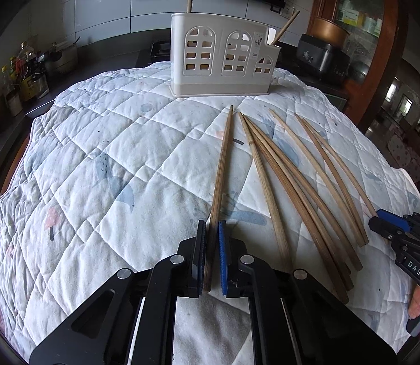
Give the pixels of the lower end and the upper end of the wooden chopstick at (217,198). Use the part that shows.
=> (203,291) and (230,104)
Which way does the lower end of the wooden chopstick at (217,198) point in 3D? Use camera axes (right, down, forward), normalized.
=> x=-0.14, y=0.78, z=-0.61
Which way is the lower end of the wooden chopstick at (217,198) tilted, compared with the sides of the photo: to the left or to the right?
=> Left.
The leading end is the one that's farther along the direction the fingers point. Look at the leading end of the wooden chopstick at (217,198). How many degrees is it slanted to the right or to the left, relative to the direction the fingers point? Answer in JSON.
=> {"direction": "right", "degrees": 10}
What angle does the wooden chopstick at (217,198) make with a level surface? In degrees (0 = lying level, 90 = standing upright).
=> 0 degrees.
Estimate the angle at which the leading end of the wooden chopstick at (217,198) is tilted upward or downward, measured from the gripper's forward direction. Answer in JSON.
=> {"direction": "up", "degrees": 37}
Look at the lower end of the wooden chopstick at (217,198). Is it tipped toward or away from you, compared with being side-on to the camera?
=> Toward.
